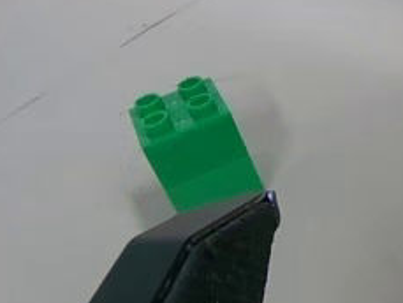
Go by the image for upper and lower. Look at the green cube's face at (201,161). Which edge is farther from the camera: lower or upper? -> The lower edge.
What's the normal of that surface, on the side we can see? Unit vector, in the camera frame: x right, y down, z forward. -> x=0.15, y=0.39, z=-0.91
